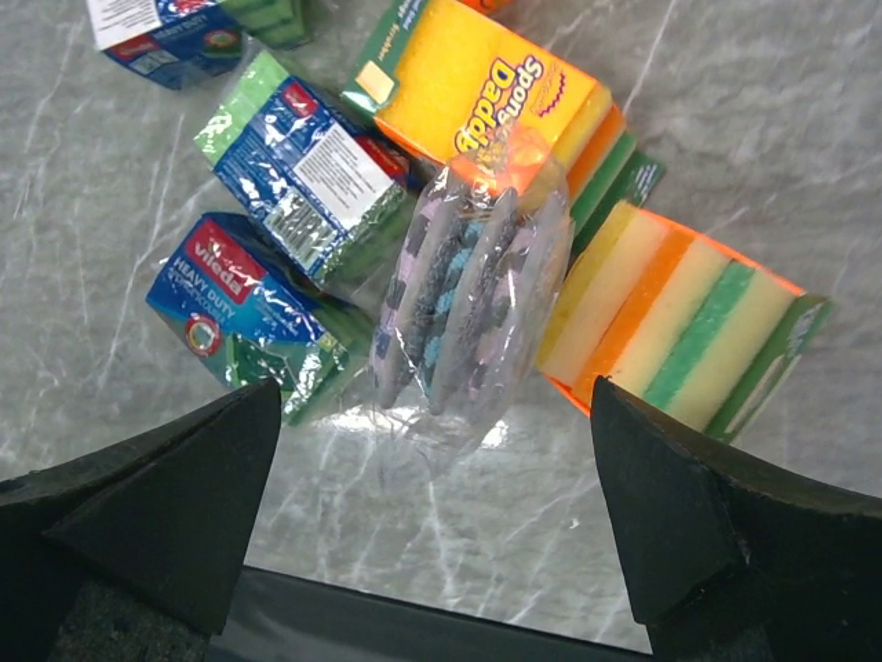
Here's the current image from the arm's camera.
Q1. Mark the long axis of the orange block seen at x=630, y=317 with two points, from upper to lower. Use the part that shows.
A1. x=685, y=232 and x=578, y=397

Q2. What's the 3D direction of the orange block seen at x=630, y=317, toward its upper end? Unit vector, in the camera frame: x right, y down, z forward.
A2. [0.49, -0.85, -0.20]

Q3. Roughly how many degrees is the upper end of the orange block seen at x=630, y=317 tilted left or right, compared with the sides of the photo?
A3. 33° right.

